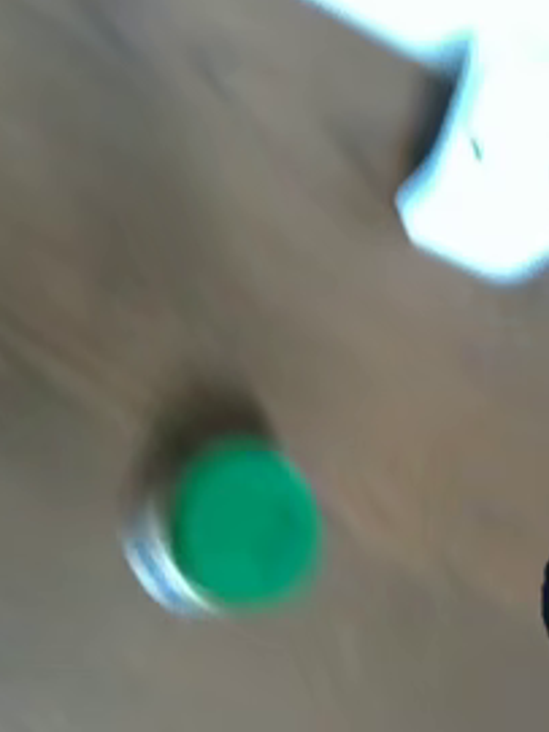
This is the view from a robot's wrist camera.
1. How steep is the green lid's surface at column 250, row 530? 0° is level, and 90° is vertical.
2°
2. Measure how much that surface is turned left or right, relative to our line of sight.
right by 26°
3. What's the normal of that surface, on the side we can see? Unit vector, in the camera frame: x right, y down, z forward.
x=0.45, y=-0.22, z=-0.86
